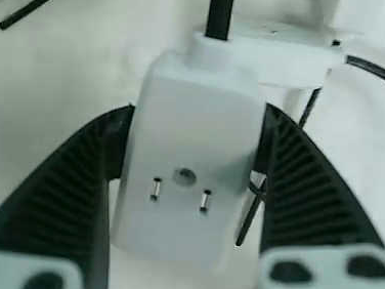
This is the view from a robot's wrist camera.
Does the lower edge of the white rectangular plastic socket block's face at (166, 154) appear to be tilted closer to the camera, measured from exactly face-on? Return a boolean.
false
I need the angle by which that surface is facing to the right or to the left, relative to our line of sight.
6° to the left
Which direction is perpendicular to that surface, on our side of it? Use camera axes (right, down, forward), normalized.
x=-0.05, y=0.37, z=-0.93
